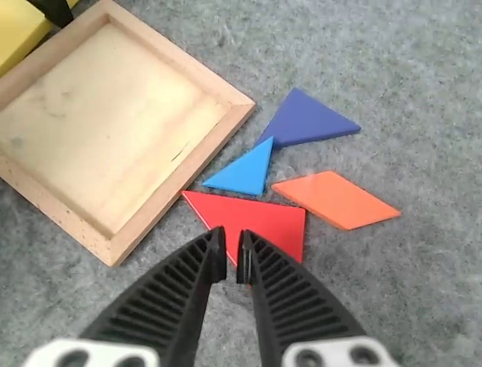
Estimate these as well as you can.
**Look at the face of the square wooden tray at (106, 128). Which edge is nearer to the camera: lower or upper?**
The lower edge.

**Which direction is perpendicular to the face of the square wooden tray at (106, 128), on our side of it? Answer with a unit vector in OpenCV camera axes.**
(0.05, -0.33, -0.94)

